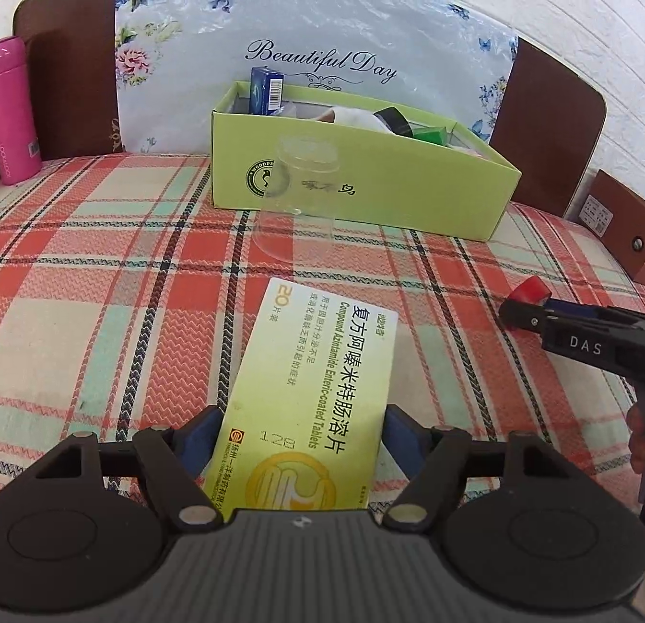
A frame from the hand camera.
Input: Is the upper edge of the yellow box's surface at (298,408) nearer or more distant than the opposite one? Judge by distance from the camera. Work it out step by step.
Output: Normal (right, down, forward): [0.17, -0.48, -0.86]
Result: More distant
